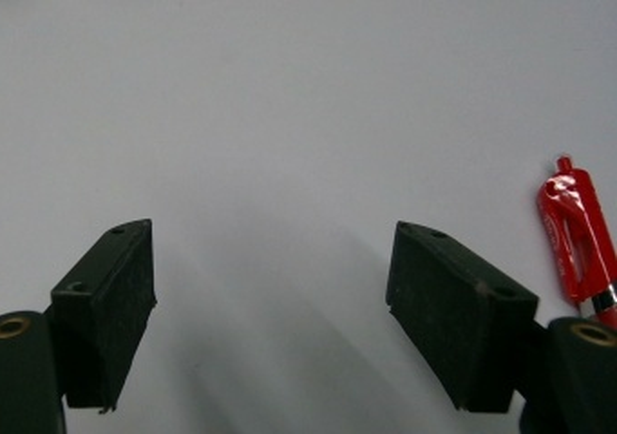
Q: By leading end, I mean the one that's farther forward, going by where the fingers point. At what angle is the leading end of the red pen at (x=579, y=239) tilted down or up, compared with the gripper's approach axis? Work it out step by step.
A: Ends: upper (x=560, y=156); lower (x=601, y=327)
Axis, lower to upper (right, down, forward): [0.16, -0.82, 0.56]
Fingers: [-0.18, -0.31, 0.93]
Result: Up by 40°
